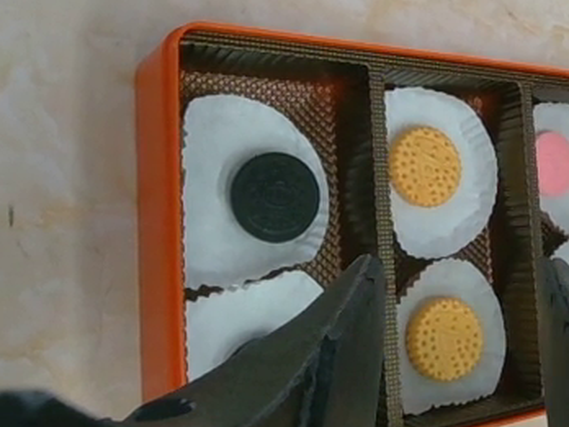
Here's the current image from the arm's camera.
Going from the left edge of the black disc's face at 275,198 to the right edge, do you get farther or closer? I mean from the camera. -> Farther.
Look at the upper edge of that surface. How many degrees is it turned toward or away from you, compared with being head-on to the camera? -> Away by 5°.
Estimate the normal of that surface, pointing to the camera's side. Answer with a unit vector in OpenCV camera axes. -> [0.33, -0.06, -0.94]
